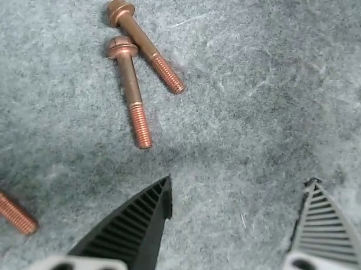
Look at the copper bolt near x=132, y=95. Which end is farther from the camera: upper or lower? upper
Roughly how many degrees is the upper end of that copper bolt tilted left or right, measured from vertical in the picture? left by 14 deg
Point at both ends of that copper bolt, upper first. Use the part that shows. x=118, y=36 and x=145, y=148
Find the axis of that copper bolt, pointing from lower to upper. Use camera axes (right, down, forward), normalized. x=-0.24, y=-0.96, z=0.12
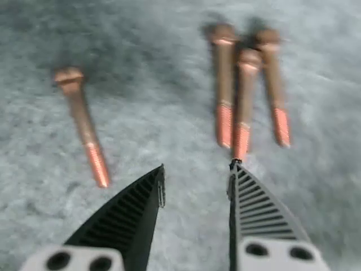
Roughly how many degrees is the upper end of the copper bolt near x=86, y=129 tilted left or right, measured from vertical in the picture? left by 19 deg
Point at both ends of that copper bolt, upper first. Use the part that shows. x=64, y=68 and x=106, y=187
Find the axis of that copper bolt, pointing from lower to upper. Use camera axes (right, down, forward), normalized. x=-0.24, y=-0.94, z=-0.24
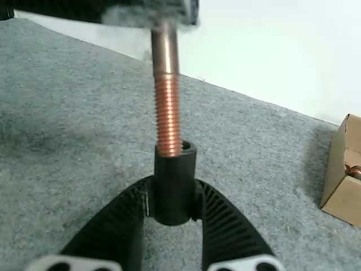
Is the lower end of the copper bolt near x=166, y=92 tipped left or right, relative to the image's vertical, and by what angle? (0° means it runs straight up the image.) right by 2 deg
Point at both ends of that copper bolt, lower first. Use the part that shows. x=169, y=156 and x=163, y=20
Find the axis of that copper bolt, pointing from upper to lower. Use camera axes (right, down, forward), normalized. x=0.04, y=1.00, z=-0.01
